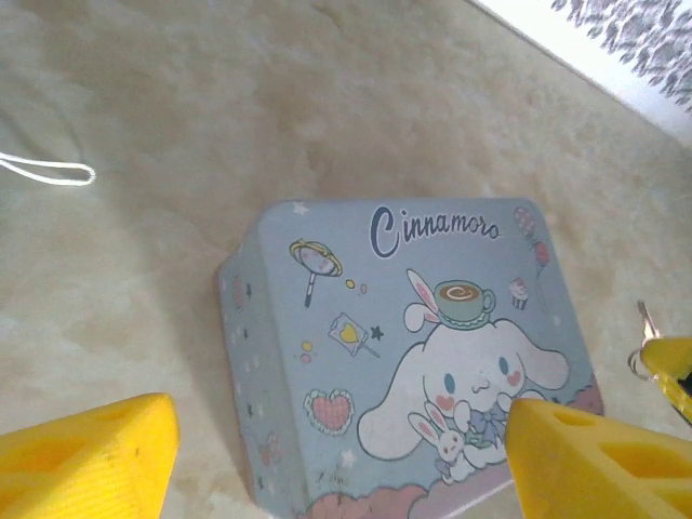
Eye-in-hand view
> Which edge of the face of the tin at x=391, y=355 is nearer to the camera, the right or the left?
The left edge.
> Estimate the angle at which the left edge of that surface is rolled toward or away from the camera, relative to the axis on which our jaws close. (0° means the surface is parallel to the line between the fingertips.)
Toward the camera by 28 degrees.
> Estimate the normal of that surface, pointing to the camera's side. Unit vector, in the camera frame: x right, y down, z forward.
(0.48, -0.29, -0.83)
